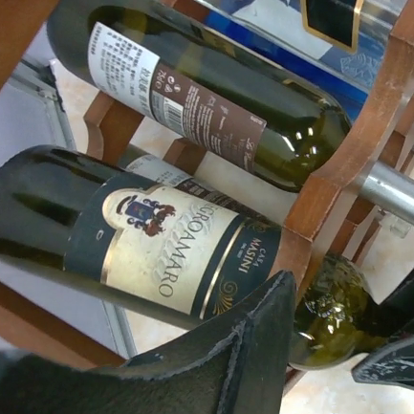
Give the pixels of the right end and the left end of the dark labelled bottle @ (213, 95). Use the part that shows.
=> (337, 155) and (49, 15)
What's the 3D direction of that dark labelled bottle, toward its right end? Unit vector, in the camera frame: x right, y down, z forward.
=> x=0.83, y=0.43, z=-0.35
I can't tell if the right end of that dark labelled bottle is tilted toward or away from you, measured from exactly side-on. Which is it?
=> toward
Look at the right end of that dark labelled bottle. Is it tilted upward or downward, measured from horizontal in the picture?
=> down
